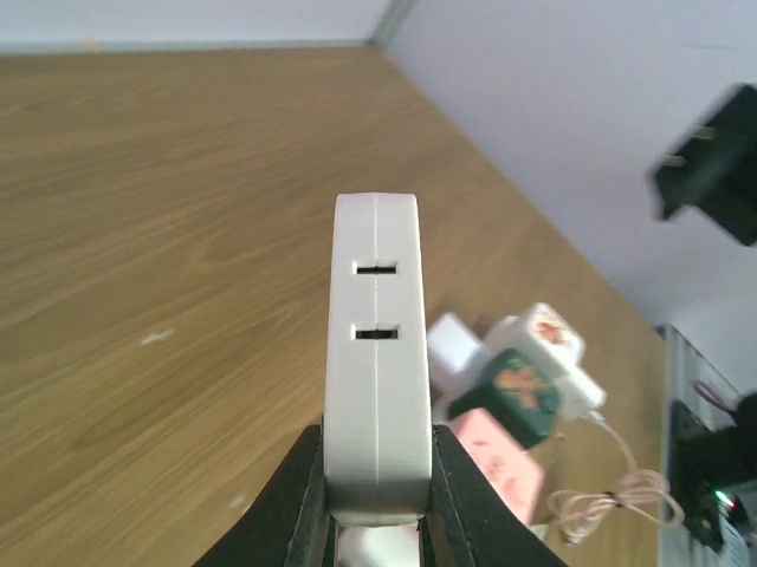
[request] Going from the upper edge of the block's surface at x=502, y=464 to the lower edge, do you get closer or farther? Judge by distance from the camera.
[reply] closer
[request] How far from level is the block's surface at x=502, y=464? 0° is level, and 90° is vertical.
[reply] 2°
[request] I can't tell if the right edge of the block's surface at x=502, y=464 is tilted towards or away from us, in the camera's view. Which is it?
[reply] away from us
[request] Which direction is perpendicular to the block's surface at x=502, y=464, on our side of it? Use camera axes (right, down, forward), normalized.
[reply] (0.52, -0.58, -0.62)
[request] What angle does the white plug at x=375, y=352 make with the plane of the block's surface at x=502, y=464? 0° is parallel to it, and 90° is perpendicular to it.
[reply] 15°
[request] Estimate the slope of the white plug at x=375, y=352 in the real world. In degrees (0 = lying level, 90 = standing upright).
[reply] 13°
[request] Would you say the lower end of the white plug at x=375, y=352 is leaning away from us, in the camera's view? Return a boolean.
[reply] false
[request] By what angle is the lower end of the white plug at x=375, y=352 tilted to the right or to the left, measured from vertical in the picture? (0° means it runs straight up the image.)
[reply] to the left by 1°
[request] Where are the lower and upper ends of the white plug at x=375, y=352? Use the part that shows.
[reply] x=371, y=525 and x=378, y=194
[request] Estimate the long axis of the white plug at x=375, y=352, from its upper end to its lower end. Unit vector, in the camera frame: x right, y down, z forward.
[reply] (-0.02, 0.90, -0.44)
